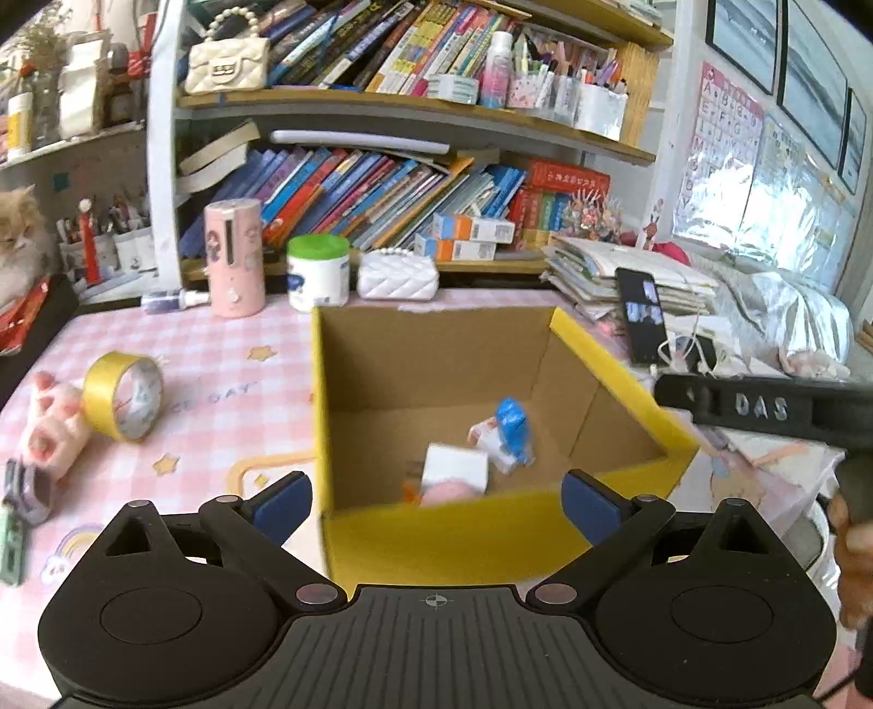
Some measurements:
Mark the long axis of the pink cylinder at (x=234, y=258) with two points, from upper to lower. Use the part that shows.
(x=234, y=199) and (x=237, y=317)
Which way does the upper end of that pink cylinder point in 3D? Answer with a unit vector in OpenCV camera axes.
(0.15, -0.87, -0.48)
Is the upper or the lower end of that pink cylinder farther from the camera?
Lower
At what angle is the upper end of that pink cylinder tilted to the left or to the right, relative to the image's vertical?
Left by 2 deg
